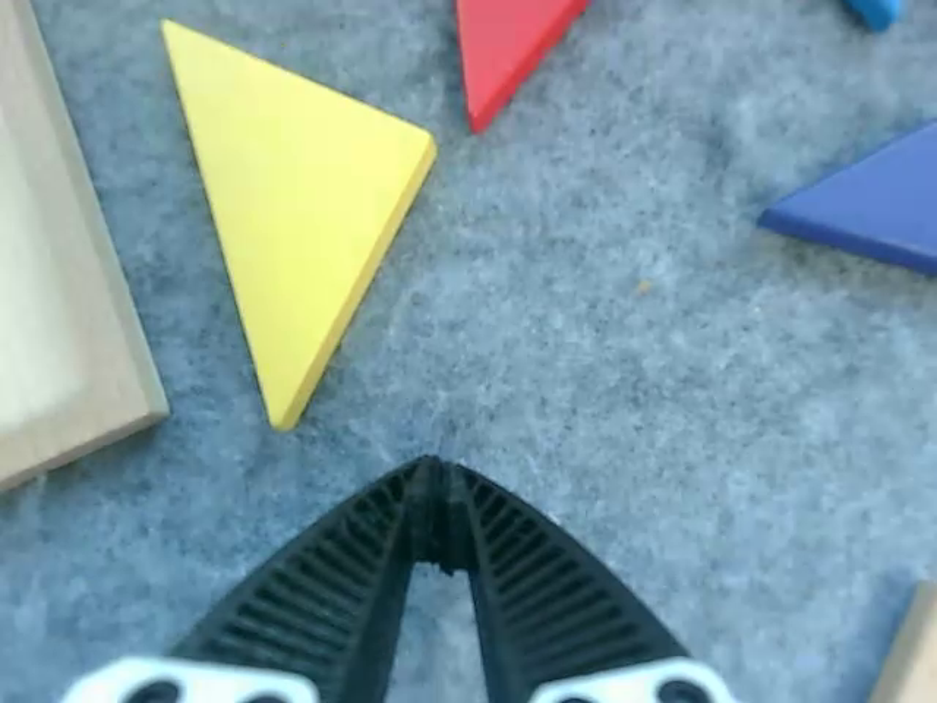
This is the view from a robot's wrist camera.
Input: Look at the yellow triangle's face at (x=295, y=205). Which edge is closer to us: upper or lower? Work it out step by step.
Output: Normal (right, down, forward): (-0.11, -0.15, -0.98)
Result: the lower edge
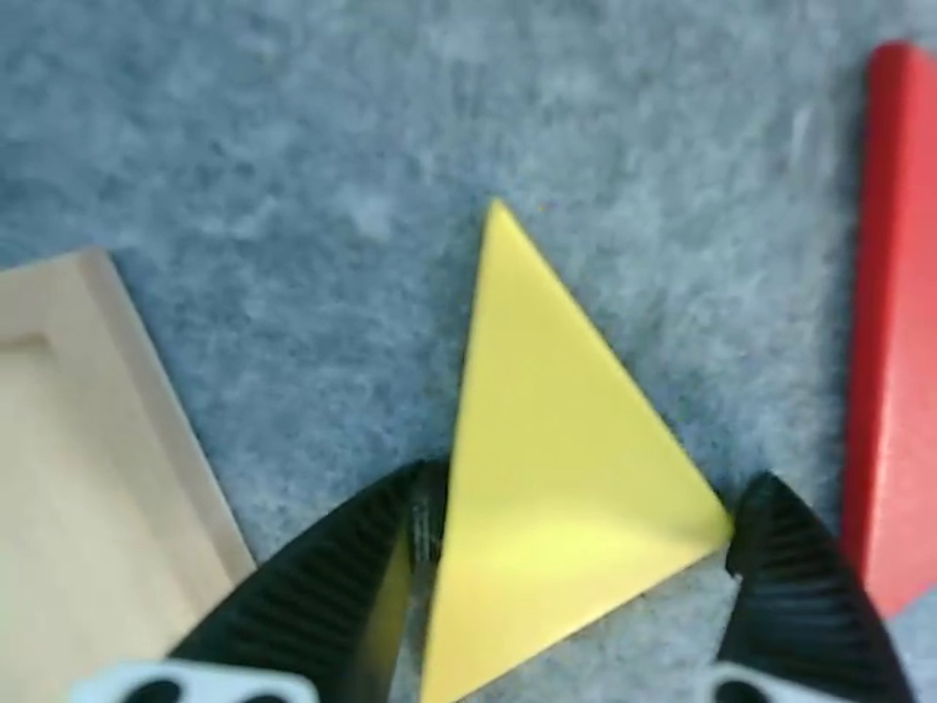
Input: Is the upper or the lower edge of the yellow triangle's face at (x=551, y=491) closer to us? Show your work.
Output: Normal (right, down, forward): (-0.02, 0.30, -0.95)
Result: the upper edge
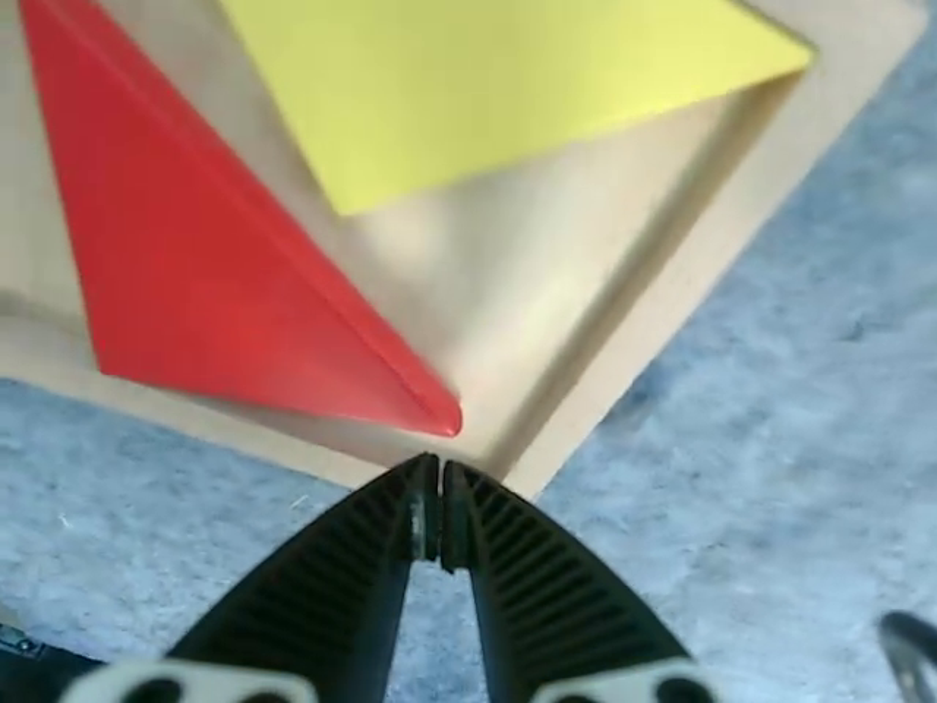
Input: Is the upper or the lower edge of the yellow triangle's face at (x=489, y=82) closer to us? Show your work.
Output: Normal (right, down, forward): (-0.03, 0.63, -0.78)
Result: the upper edge
